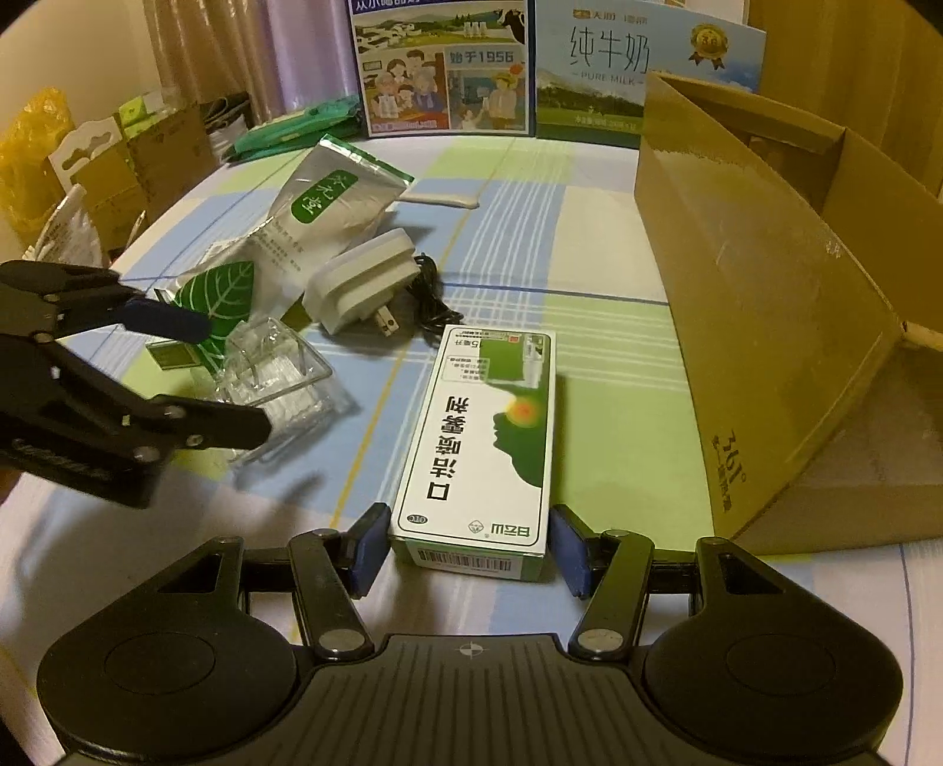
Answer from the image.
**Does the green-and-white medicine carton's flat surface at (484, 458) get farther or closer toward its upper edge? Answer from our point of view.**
farther

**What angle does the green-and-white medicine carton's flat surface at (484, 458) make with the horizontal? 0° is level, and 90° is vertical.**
1°

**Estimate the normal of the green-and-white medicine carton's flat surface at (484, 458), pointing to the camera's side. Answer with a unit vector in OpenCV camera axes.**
(-0.04, -0.66, -0.75)

